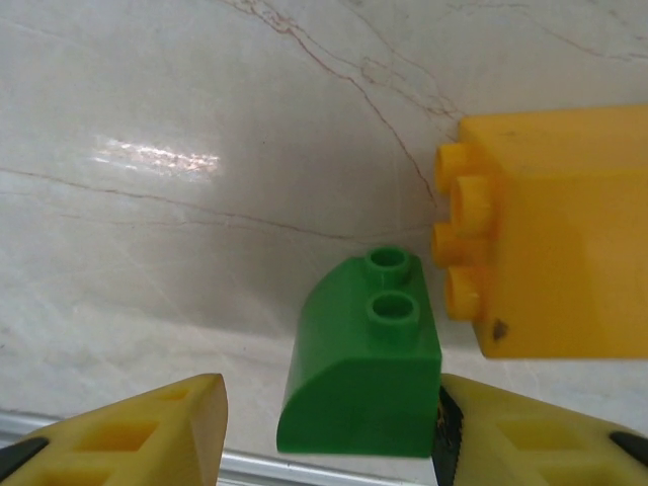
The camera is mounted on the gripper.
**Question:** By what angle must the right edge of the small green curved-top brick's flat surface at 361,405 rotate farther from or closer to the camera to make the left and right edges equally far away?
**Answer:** turn it 2 degrees farther from the camera

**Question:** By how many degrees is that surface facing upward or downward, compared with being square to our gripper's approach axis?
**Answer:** 0 degrees

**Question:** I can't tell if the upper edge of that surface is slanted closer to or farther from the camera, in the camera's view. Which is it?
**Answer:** closer to the camera

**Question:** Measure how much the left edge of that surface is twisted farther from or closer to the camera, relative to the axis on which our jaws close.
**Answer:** 5 degrees farther from the camera

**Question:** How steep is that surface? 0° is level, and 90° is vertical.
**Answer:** 4 degrees

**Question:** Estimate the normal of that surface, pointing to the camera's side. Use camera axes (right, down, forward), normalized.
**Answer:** (-0.09, 0.44, -0.89)

